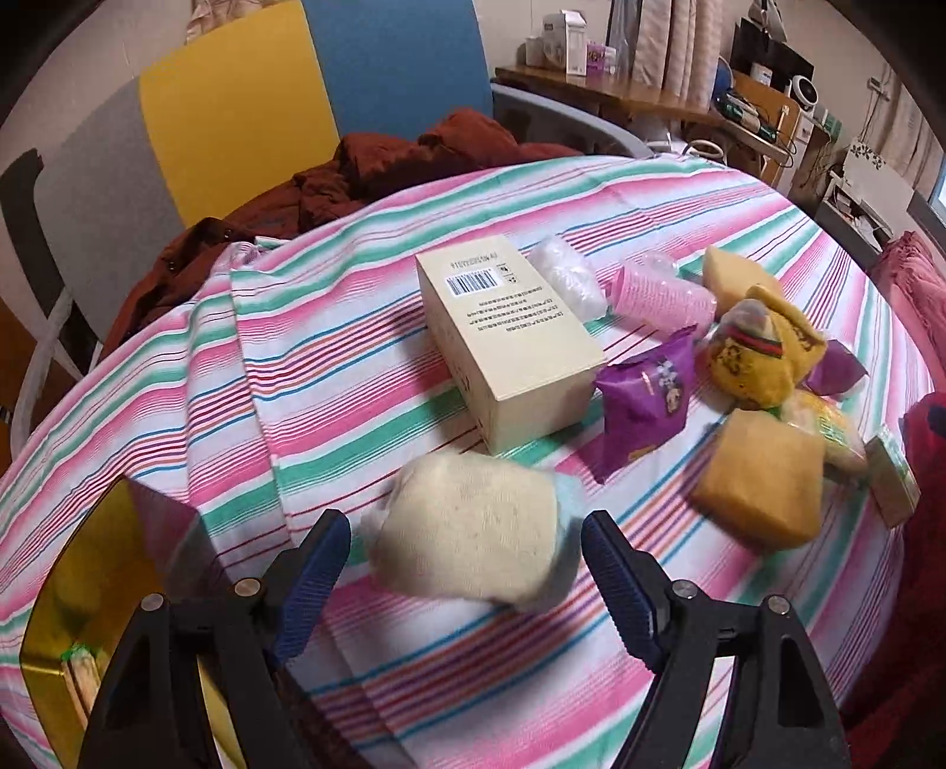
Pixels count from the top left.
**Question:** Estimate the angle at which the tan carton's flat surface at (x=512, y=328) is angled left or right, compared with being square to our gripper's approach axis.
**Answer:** 3° left.

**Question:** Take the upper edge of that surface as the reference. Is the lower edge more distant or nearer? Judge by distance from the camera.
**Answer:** Nearer.

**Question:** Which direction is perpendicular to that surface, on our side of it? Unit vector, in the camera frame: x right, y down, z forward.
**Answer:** x=0.00, y=-0.56, z=-0.83

